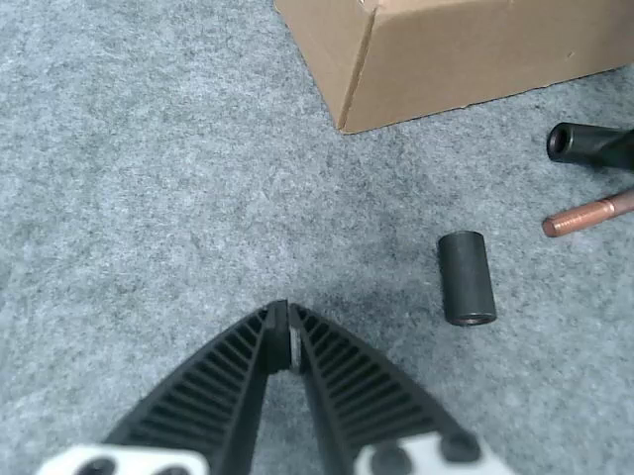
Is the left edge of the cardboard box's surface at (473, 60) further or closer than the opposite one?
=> closer
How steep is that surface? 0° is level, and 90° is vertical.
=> 90°
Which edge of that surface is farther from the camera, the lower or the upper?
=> the lower edge
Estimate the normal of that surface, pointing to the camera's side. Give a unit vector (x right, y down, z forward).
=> (0.35, 0.88, -0.33)
